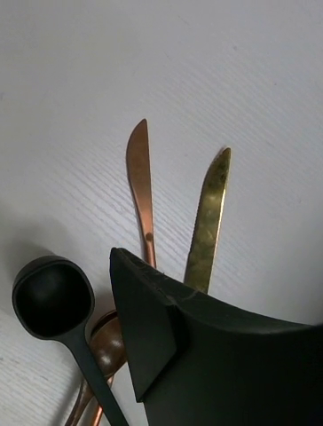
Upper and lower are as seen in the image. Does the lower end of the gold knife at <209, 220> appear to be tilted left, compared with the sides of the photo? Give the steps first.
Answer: Ends: lower <195, 290>; upper <222, 147>
Result: Yep
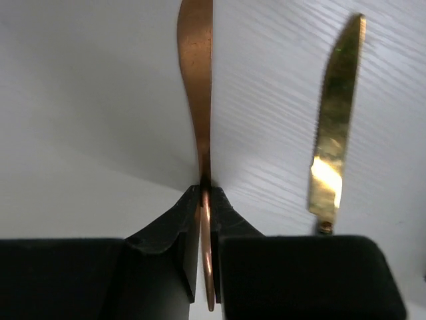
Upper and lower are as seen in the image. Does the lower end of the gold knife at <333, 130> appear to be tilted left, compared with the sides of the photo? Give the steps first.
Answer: Ends: lower <318, 232>; upper <349, 15>
Result: Yep
